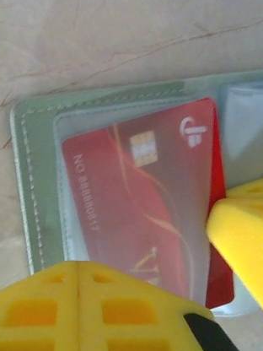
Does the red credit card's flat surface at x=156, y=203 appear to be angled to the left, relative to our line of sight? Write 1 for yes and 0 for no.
0
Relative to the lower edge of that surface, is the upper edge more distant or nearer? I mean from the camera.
Nearer.
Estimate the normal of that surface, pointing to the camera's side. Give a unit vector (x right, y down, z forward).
x=0.37, y=0.25, z=-0.89
